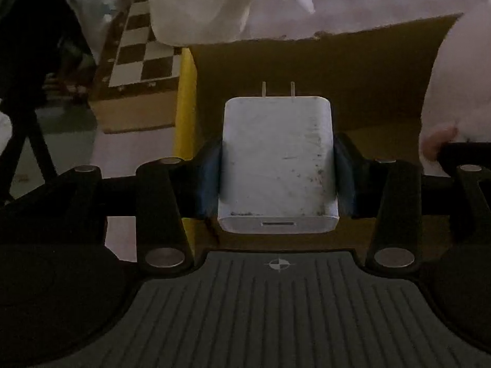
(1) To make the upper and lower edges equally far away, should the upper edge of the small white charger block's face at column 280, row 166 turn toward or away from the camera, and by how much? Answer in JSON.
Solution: {"turn": "toward", "degrees": 21}
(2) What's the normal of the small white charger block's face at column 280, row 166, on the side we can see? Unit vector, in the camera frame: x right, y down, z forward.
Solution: [-0.13, -0.32, -0.94]
